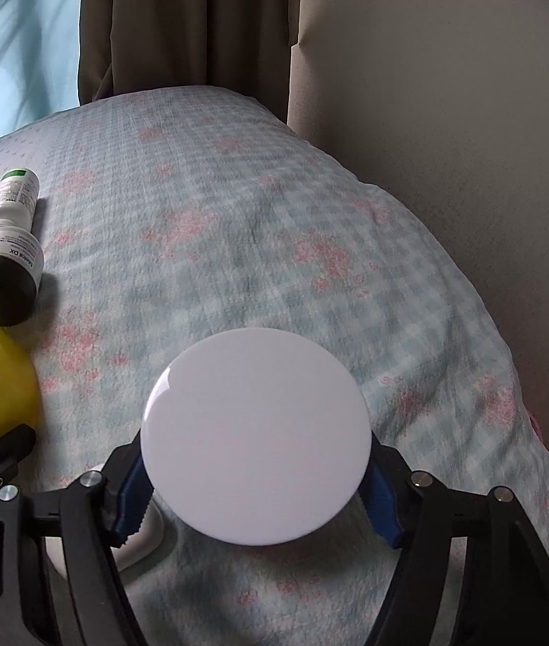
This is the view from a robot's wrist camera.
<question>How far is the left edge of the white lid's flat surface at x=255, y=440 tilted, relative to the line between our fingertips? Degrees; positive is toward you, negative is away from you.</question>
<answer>0</answer>
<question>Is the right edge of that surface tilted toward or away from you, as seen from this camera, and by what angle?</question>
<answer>0°</answer>
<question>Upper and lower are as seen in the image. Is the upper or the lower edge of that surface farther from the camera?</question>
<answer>Upper</answer>
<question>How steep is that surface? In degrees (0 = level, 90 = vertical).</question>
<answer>4°</answer>
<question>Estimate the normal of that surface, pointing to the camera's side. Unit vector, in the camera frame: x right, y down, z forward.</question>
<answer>[0.05, -0.56, -0.83]</answer>
